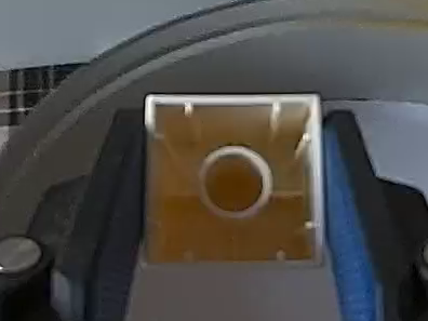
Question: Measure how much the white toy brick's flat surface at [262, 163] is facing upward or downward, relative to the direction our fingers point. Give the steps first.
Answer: Normal (right, down, forward): x=-0.04, y=-0.10, z=-0.99
Fingers: x=0.02, y=-0.54, z=0.84
Result: 38 deg up.

